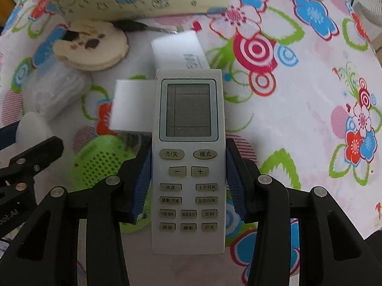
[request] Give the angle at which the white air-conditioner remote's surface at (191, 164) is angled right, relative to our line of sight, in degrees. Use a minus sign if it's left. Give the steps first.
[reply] Normal (right, down, forward): x=-0.01, y=-0.11, z=-0.99
Result: 0
